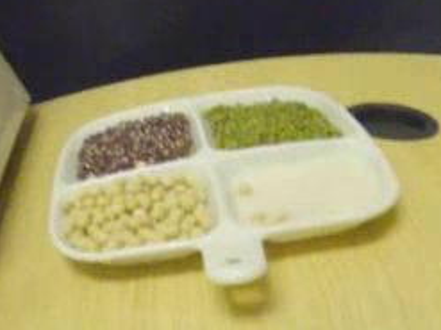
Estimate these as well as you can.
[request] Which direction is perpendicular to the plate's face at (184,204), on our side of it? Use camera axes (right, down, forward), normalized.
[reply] (-0.21, -0.84, -0.51)
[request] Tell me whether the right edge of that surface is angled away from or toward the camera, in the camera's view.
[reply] Toward
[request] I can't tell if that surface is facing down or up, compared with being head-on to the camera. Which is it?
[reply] Up
